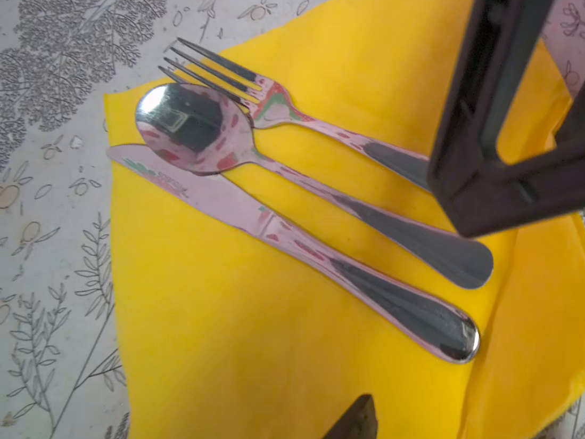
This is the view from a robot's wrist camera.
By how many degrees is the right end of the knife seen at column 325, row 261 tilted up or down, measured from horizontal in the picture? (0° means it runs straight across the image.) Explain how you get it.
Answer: Ends: right column 477, row 350; left column 118, row 139
Result: 31° down.
